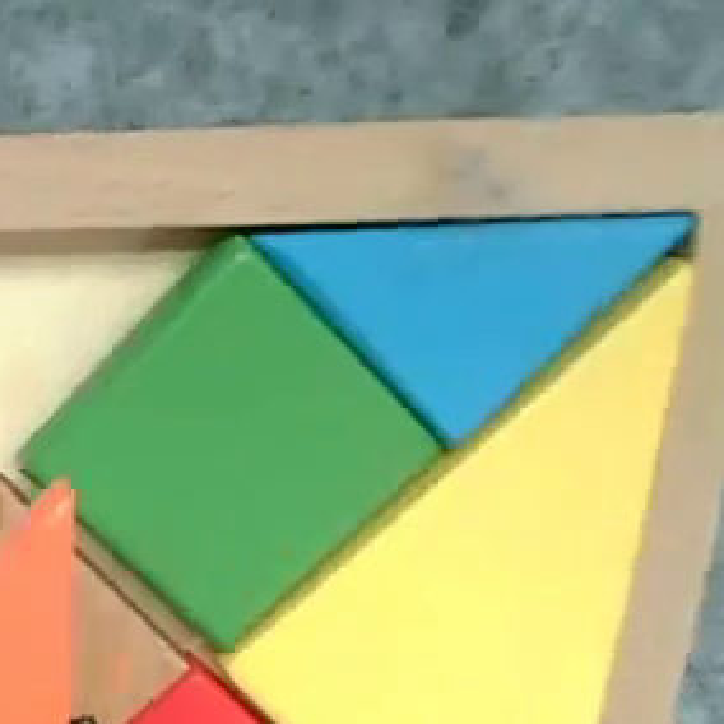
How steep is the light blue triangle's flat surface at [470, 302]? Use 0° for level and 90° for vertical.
2 deg
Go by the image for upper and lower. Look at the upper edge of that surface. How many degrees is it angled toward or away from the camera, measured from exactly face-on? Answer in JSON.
{"direction": "toward", "degrees": 6}
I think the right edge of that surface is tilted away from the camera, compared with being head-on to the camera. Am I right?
yes
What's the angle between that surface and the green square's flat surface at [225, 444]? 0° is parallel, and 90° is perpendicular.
1 deg
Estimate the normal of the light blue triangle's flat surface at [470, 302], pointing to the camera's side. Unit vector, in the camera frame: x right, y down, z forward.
[0.36, 0.14, -0.92]
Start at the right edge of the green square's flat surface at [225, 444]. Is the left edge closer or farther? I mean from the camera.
closer
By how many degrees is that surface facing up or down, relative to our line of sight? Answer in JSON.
{"direction": "down", "degrees": 12}
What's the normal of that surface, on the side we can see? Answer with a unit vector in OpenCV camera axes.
[0.35, 0.15, -0.93]
